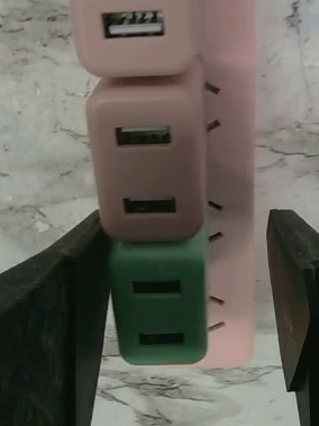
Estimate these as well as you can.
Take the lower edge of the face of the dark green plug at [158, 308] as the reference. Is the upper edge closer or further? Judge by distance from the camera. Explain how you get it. Normal (right, down, forward): x=-0.07, y=0.50, z=-0.86
Result: closer
